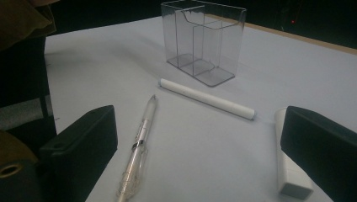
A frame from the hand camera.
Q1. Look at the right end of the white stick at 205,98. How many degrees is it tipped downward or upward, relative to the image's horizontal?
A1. down by 19°

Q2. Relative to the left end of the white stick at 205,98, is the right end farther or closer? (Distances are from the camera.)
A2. closer

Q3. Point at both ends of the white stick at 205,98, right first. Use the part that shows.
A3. 255,115 and 158,82

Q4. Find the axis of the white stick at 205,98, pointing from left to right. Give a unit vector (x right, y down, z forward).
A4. x=0.83, y=0.32, z=-0.47

